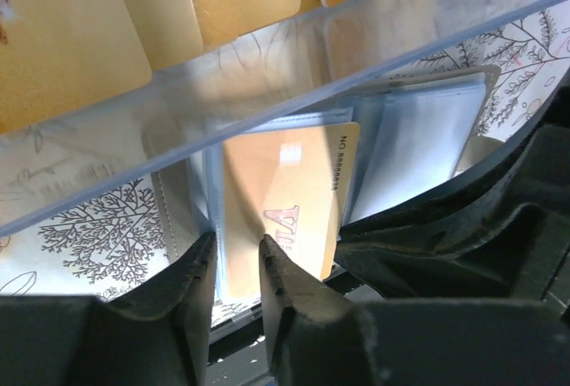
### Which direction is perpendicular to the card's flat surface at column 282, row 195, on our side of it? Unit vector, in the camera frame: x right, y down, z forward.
(0.39, 0.51, -0.77)

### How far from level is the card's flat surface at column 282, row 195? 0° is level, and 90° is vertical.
4 deg

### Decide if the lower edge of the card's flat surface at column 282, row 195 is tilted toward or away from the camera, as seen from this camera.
away

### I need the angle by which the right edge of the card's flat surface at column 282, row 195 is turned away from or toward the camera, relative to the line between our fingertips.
17 deg away

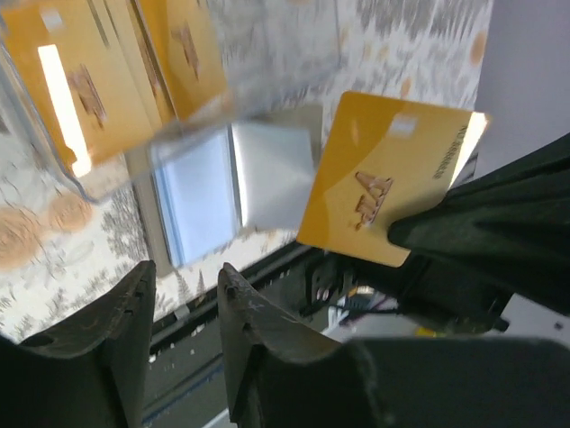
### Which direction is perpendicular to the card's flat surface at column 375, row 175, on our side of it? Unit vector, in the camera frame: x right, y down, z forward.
(-0.13, 0.52, -0.84)

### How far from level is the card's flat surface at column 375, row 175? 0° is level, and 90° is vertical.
56 deg

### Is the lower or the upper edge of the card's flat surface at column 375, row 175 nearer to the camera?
upper

